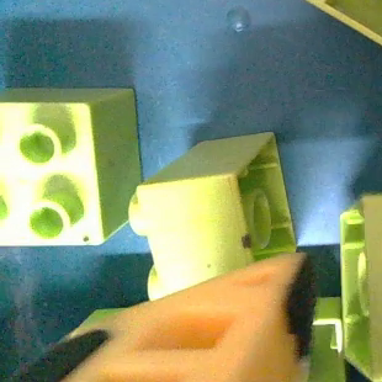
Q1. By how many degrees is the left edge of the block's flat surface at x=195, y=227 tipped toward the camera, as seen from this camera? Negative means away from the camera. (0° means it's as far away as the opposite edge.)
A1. -18

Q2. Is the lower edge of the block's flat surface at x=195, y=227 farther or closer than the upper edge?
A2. Farther.

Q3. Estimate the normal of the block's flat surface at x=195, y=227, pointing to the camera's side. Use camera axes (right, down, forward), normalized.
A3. x=-0.31, y=0.31, z=-0.90

